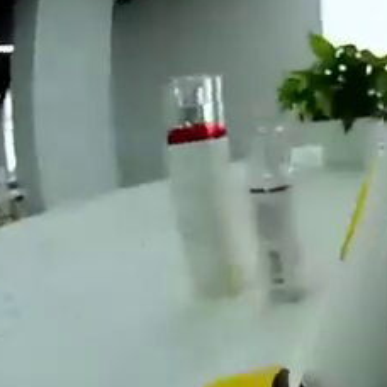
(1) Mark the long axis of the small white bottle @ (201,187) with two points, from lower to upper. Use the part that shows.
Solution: (218,297) and (194,75)
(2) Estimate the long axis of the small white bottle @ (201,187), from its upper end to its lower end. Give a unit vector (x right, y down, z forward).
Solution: (0.12, 0.99, 0.09)
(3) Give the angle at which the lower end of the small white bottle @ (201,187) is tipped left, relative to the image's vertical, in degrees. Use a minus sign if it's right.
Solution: -6
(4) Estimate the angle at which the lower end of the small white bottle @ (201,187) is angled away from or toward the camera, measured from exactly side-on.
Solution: Away from the camera by 5°.
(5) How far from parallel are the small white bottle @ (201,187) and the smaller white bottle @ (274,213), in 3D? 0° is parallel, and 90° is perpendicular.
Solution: 1°.
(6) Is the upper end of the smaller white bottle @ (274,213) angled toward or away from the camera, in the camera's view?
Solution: Toward the camera.
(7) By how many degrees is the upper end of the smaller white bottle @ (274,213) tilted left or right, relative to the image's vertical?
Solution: Left by 5°.
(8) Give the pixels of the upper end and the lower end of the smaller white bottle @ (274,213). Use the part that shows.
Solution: (268,124) and (282,302)
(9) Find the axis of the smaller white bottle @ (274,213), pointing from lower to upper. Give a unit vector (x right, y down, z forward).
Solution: (-0.10, -0.99, -0.10)
